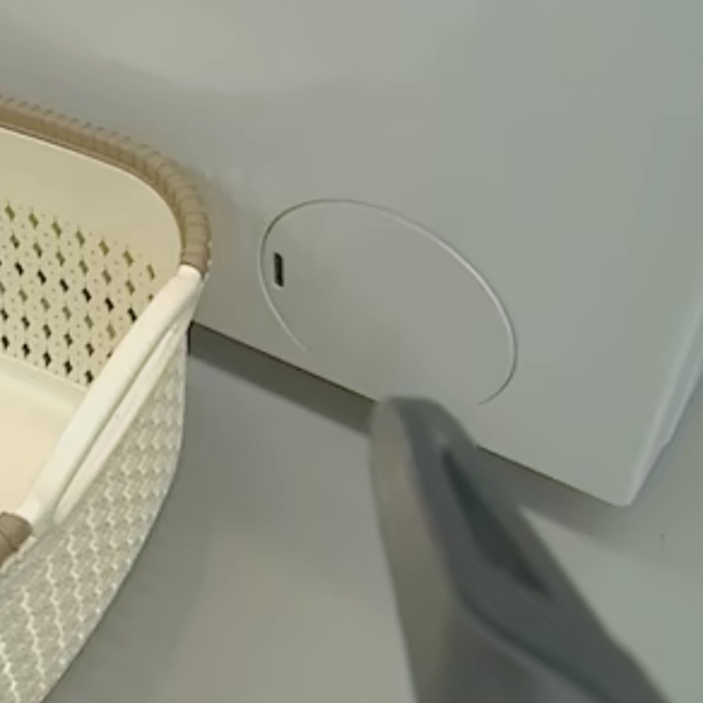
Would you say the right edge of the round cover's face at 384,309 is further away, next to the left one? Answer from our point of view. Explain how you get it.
Normal (right, down, forward): (-0.46, 0.64, -0.61)
Result: No
